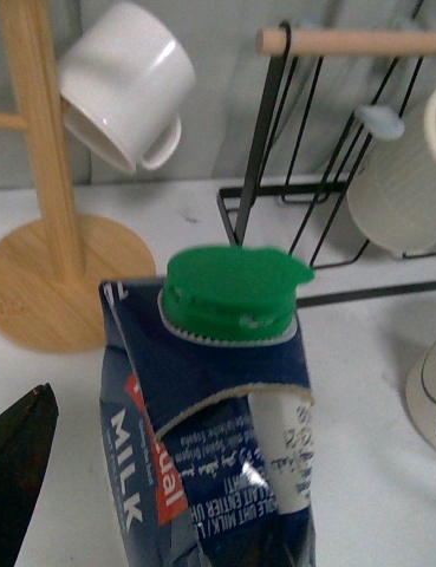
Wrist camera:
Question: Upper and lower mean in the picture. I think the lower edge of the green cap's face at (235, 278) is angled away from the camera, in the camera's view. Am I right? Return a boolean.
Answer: False

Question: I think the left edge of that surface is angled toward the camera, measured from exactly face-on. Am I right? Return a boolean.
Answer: True

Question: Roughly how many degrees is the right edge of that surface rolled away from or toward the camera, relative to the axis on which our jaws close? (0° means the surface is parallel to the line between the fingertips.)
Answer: Away by 3 deg

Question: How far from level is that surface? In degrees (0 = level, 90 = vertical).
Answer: 26 deg

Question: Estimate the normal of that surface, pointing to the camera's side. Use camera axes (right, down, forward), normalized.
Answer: [0.10, -0.90, -0.43]

